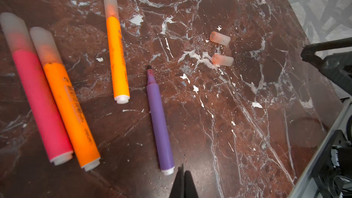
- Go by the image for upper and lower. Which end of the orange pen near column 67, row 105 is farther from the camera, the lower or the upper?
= Upper
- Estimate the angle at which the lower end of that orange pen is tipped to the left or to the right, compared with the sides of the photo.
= 21 degrees right
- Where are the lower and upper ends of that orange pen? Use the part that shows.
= column 92, row 169 and column 38, row 27
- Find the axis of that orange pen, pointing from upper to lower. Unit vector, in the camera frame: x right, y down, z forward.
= x=0.43, y=0.89, z=-0.14
